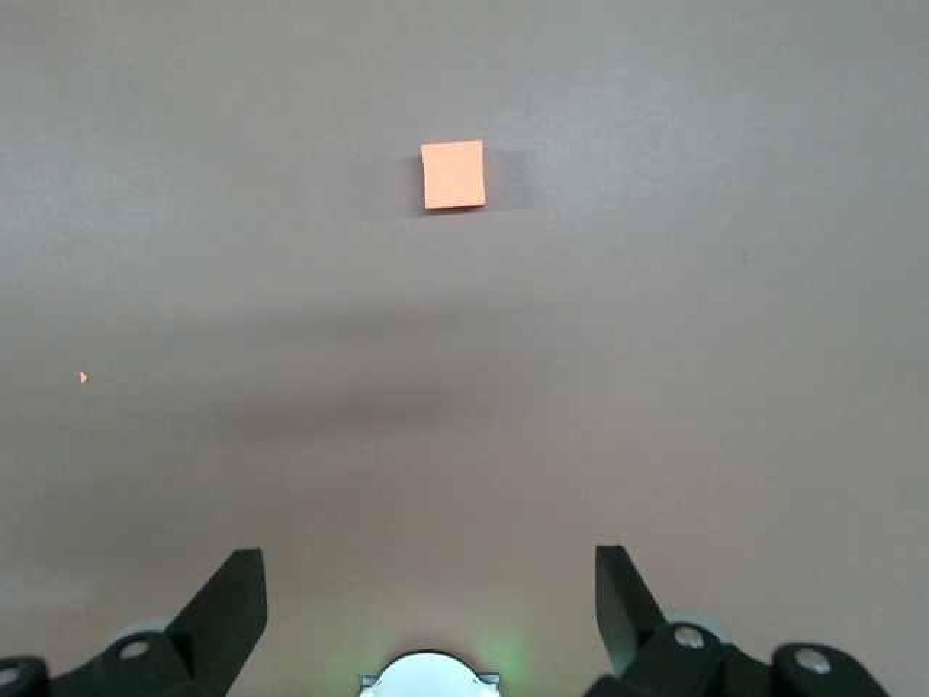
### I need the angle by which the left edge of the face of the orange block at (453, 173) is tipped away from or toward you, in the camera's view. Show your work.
Normal (right, down, forward): [-0.03, 0.23, -0.97]
Result: 3 deg away

